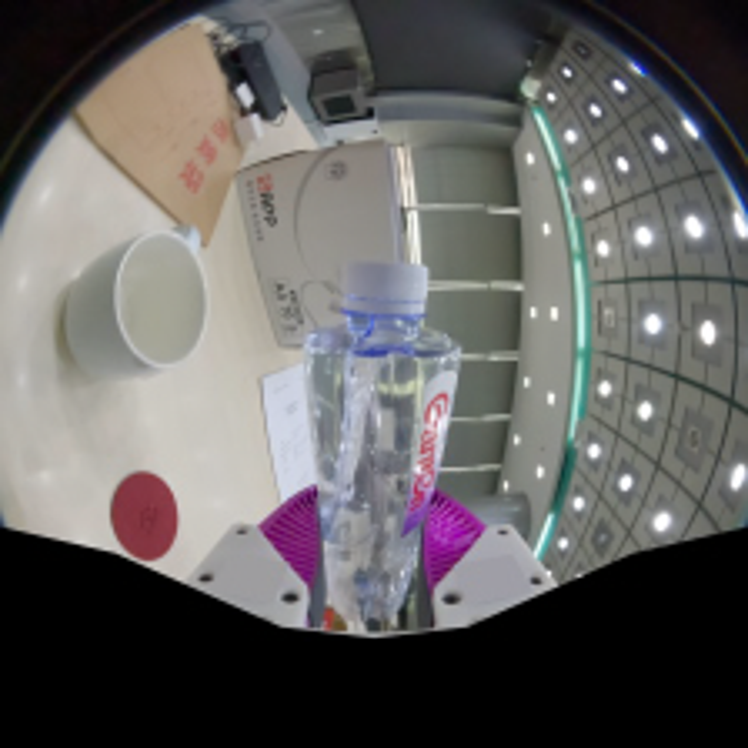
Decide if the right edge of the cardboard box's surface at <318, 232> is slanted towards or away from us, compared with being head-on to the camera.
Towards us
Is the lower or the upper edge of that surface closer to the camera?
The upper edge
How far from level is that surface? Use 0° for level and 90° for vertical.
89°
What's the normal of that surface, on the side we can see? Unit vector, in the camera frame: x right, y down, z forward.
[-0.10, 0.62, -0.78]
